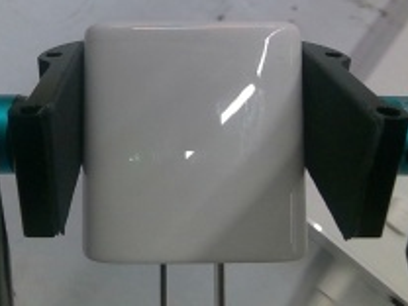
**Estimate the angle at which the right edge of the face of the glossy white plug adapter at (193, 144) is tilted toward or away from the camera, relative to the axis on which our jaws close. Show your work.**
Normal (right, down, forward): (0.08, 0.06, -0.99)
Line between the fingertips: (0.99, -0.01, 0.12)
Result: Toward by 2 degrees.

